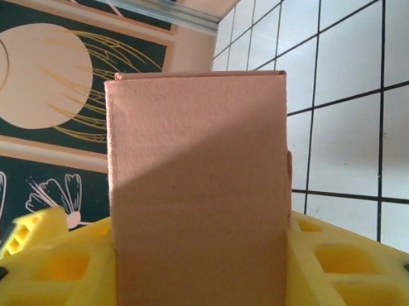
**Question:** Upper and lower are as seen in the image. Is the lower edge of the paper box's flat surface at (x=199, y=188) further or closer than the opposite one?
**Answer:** Further.

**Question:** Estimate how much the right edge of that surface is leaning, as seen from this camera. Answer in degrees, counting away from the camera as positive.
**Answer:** 4

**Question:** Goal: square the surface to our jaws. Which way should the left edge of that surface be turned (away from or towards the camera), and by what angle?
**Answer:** Turn it away from the camera by 4°.

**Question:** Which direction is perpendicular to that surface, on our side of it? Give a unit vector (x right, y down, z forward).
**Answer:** [0.09, 0.18, -0.98]

